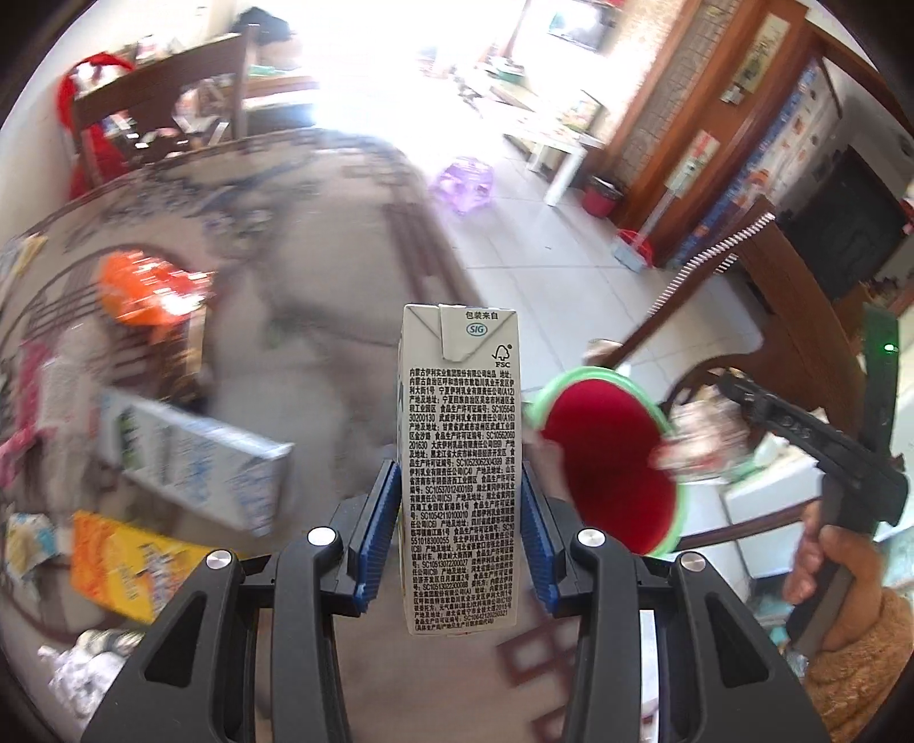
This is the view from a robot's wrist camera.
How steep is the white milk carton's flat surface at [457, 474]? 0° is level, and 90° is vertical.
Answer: 22 deg
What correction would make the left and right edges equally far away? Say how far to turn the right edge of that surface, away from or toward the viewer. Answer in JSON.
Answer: {"turn": "toward", "degrees": 10}
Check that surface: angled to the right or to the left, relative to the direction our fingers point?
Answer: Right
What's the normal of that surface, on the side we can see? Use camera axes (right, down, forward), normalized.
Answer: (0.17, -0.14, -0.97)
